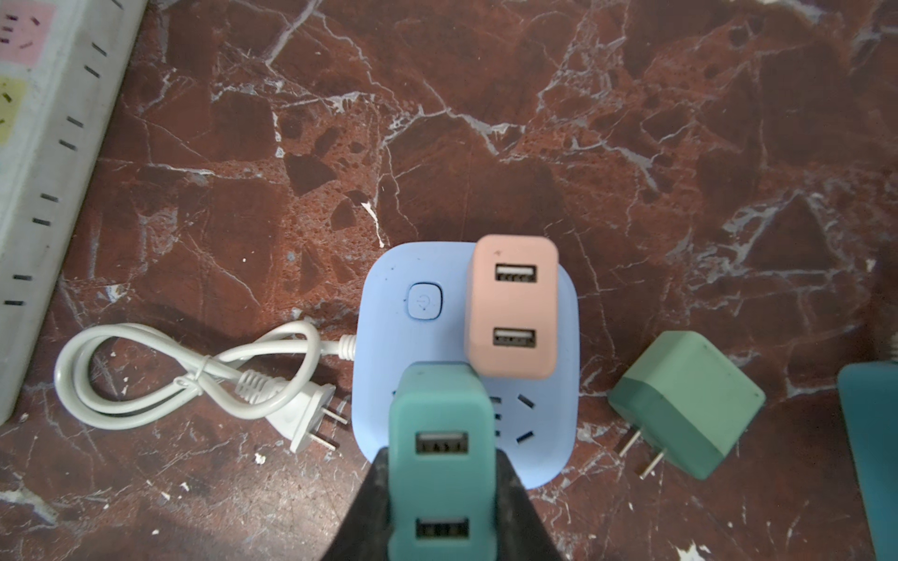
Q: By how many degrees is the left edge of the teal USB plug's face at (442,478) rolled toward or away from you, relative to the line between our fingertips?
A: 1 deg toward me
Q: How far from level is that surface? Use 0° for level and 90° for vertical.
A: 5 deg
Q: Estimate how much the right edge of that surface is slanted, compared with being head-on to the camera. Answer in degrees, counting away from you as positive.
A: 2
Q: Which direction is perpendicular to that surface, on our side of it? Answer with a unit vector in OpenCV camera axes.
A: (0.06, -0.09, -0.99)
